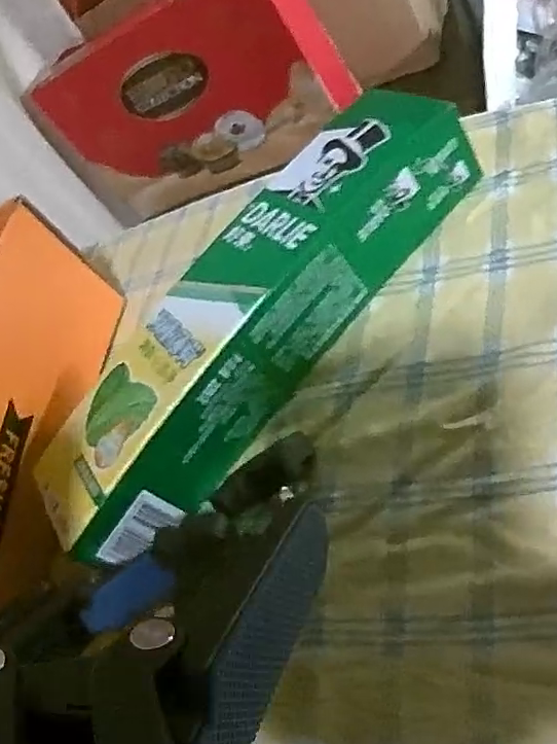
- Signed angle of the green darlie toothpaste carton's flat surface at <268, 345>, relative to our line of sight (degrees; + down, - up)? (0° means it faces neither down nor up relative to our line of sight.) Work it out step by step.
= Normal (right, down, forward): x=0.50, y=0.40, z=-0.77
Result: 25
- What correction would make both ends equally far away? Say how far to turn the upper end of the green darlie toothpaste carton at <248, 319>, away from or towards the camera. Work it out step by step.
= Ends: upper <449, 103>; lower <73, 554>
Axis, lower to upper (right, down, forward): x=0.64, y=-0.77, z=0.01
Result: turn it 3° towards the camera
